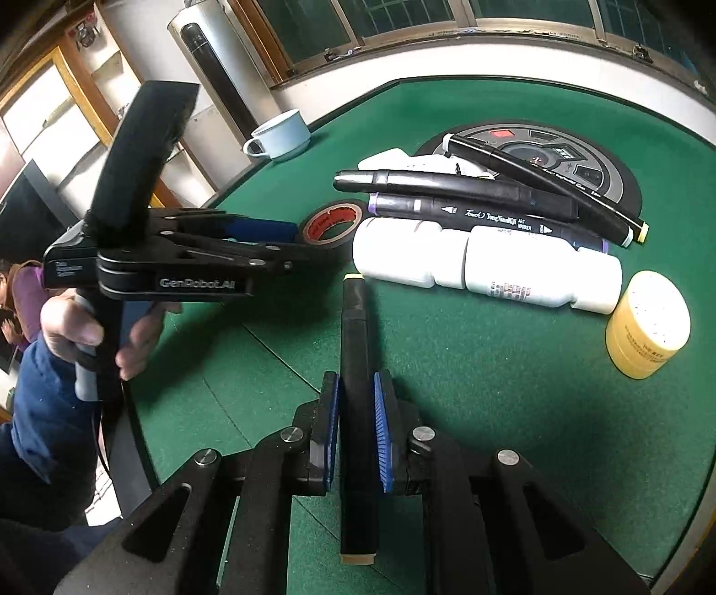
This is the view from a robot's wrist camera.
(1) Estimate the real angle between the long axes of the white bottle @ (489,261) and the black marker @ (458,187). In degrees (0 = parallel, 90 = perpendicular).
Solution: 5°
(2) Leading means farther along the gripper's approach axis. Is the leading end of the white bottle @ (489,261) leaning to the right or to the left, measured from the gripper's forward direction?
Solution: To the left
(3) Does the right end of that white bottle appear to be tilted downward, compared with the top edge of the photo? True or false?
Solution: True
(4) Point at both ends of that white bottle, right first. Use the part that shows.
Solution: (620,290) and (353,244)
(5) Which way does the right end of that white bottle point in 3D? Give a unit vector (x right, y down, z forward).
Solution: (0.85, 0.17, -0.49)
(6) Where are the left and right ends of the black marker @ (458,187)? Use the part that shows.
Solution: (334,180) and (578,212)
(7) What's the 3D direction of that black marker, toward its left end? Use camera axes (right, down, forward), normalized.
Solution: (-0.89, -0.20, 0.41)
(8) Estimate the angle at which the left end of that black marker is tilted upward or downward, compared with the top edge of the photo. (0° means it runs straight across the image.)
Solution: 8° upward
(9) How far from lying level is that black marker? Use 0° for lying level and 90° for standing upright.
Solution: 6°
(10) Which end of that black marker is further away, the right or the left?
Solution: The left end
